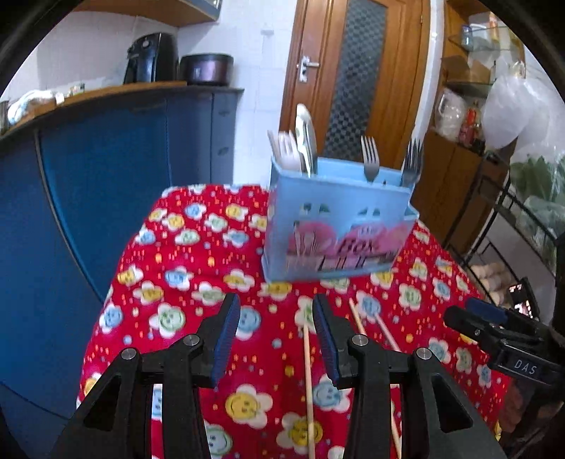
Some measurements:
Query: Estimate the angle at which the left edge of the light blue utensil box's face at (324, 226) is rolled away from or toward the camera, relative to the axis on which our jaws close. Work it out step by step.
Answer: Normal (right, down, forward): x=0.10, y=0.56, z=-0.82
Line between the fingertips: x=1.00, y=0.01, z=0.03
Result: Toward the camera by 4 degrees.
